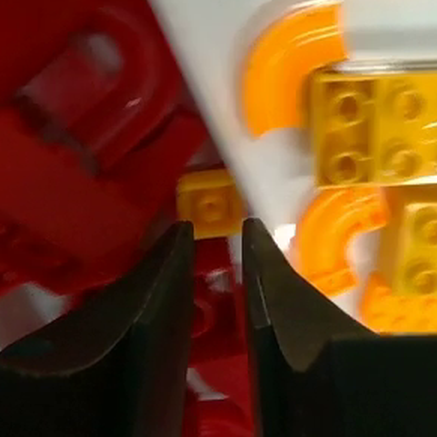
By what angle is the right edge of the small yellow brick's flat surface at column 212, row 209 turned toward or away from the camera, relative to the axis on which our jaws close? away by 1°
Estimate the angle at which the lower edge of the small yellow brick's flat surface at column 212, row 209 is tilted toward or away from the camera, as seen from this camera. away by 24°
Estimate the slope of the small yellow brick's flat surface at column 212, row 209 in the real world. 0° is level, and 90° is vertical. 4°
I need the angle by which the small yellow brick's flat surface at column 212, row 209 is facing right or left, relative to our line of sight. left by 2°
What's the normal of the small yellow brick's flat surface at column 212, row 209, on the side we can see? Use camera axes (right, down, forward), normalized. (-0.02, 0.42, -0.91)
